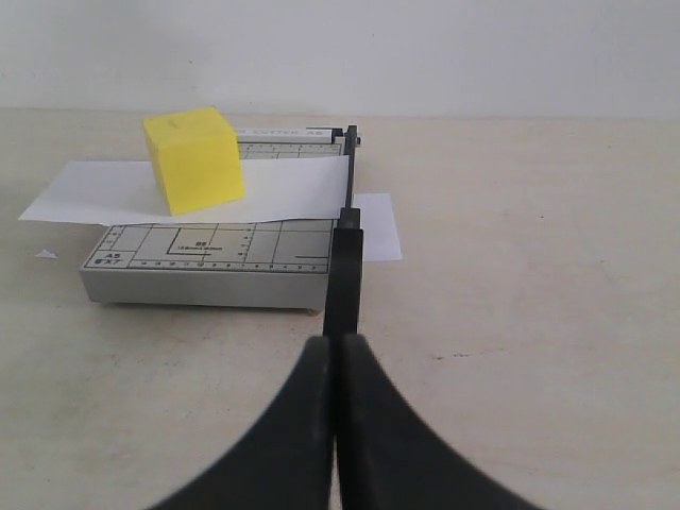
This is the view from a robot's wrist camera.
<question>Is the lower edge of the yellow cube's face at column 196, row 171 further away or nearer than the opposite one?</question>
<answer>further away</answer>
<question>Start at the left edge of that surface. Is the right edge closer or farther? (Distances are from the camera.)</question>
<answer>farther</answer>
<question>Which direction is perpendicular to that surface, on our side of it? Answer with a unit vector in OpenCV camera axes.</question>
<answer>[0.46, 0.54, -0.71]</answer>
